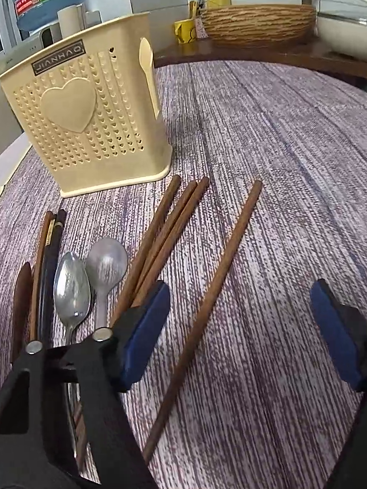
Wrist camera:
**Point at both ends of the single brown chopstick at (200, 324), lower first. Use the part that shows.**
(142, 462) and (259, 180)

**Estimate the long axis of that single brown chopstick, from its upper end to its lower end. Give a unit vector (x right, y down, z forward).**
(-0.43, 0.79, -0.44)

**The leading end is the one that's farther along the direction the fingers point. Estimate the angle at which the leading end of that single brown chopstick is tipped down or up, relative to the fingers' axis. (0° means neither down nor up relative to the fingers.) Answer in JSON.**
{"direction": "up", "degrees": 36}

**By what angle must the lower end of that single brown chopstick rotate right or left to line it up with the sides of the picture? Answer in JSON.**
{"turn": "right", "degrees": 23}

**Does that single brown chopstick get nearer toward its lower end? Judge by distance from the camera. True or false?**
True

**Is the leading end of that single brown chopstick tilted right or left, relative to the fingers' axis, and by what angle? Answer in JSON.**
{"direction": "right", "degrees": 22}

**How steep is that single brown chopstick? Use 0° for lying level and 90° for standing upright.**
1°

